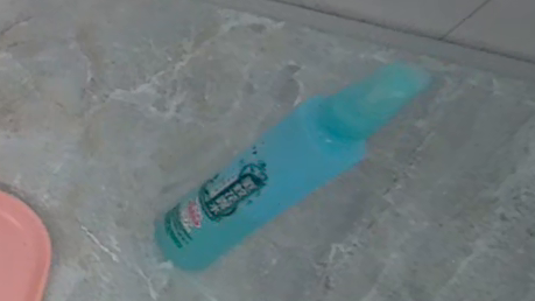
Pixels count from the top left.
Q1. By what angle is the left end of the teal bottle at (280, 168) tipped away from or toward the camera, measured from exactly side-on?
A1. away by 47 degrees

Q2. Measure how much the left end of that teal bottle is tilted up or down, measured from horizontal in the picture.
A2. down by 38 degrees

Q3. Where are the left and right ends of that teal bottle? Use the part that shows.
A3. (166, 257) and (414, 64)

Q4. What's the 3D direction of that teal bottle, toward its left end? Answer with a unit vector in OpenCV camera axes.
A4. [-0.49, 0.50, 0.71]

